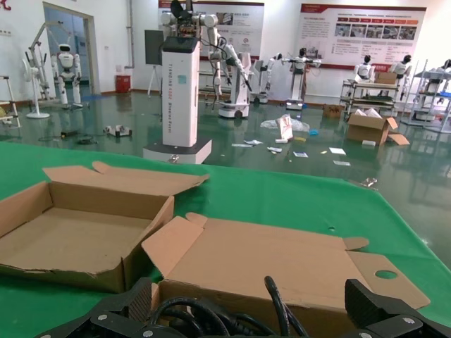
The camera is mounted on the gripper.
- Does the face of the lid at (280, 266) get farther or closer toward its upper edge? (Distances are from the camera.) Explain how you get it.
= Normal (right, down, forward): (0.10, -0.99, -0.12)
Result: Farther
